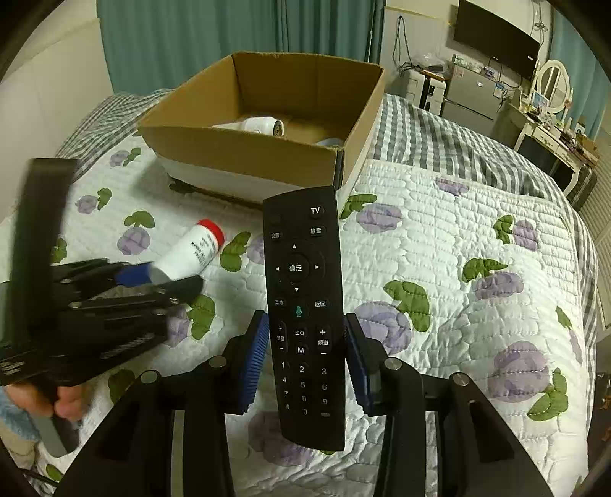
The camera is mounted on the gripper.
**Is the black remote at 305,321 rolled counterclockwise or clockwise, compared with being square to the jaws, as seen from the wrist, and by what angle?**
CCW by 4°

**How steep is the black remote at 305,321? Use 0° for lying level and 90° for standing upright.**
24°

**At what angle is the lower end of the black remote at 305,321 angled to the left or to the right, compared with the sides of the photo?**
right by 3°

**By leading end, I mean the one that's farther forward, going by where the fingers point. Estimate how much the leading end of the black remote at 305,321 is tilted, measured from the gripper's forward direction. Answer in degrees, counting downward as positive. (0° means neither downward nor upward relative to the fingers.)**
-65

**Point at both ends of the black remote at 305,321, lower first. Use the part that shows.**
313,453 and 298,187

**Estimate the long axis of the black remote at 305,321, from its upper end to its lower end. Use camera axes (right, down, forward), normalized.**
[0.05, 0.97, -0.22]

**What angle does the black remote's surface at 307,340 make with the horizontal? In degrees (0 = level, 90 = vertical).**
26°

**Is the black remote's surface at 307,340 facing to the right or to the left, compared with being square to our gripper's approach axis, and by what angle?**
left by 18°

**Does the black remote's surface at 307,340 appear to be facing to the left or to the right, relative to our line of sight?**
left

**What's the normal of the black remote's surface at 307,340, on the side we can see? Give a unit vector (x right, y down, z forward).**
[-0.27, -0.20, -0.94]

